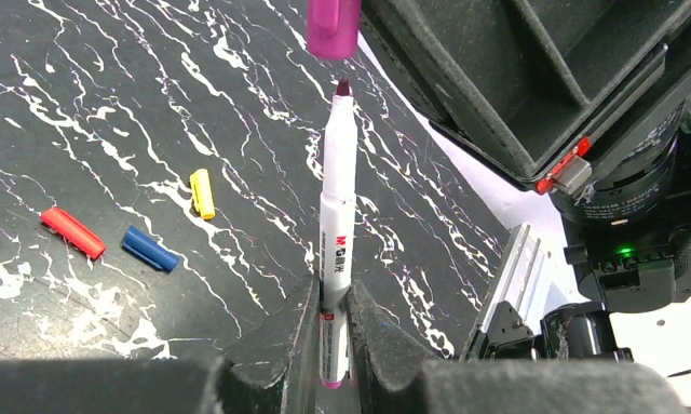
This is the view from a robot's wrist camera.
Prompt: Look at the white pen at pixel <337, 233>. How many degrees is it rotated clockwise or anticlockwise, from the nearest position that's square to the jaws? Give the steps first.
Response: Ends: upper <344, 78>; lower <330, 388>
Axis, lower to upper (right, down, forward): x=0.05, y=-0.81, z=-0.58
Fingers: x=0.00, y=-0.72, z=0.70
Result: 2° clockwise

